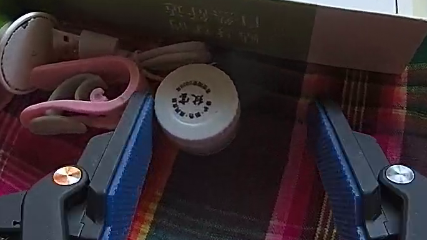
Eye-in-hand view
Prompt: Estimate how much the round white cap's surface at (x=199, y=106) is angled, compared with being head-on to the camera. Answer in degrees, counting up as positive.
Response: 21

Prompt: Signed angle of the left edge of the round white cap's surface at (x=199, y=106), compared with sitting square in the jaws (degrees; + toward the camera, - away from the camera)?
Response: -5

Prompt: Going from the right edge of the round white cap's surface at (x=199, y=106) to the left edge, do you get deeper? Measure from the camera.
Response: Yes

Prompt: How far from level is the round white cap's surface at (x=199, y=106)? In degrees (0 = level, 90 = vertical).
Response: 2 degrees

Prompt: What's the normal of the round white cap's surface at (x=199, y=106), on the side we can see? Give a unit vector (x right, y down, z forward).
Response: (-0.12, -0.32, -0.94)

